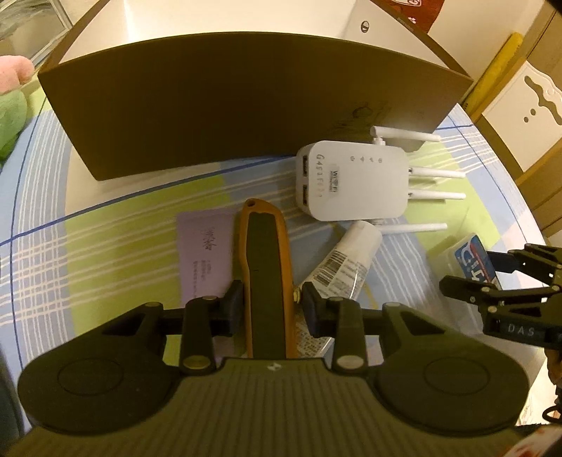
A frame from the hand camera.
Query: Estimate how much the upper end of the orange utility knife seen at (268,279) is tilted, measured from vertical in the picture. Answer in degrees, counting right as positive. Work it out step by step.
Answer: Ends: upper (264,197); lower (272,359)
Result: -3
